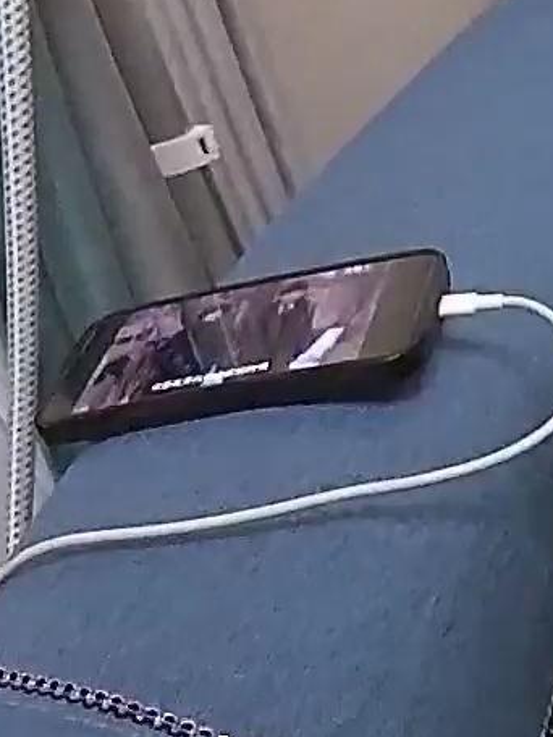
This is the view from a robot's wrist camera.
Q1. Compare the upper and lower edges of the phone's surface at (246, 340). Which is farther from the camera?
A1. Upper.

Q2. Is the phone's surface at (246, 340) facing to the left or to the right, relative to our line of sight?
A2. Left.

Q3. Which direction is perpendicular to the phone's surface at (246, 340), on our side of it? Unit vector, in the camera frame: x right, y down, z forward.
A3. [-0.33, -0.79, -0.51]

